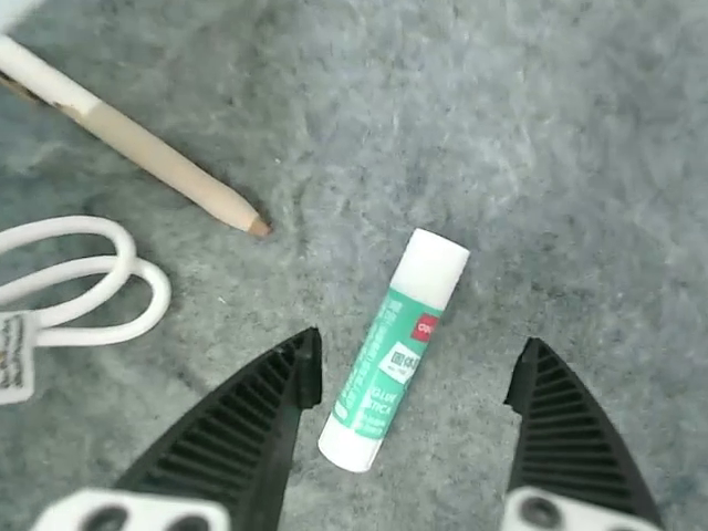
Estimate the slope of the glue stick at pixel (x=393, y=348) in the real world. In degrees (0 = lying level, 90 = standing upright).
2°
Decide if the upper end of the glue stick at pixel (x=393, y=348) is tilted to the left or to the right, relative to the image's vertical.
Right
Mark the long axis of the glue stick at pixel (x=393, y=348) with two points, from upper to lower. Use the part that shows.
(x=442, y=237) and (x=340, y=467)
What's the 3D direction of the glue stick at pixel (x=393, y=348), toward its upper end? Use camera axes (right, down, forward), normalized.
x=0.40, y=-0.92, z=-0.04
